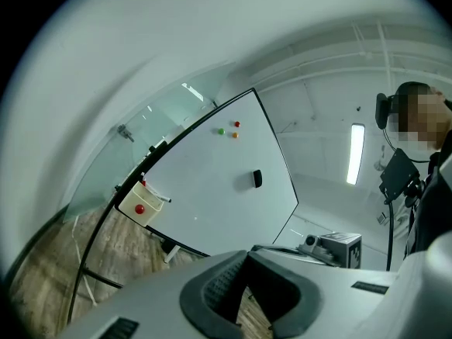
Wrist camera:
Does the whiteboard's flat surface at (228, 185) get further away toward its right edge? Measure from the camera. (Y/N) Y
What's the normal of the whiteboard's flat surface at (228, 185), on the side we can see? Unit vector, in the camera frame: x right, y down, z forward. [0.49, 0.10, -0.87]
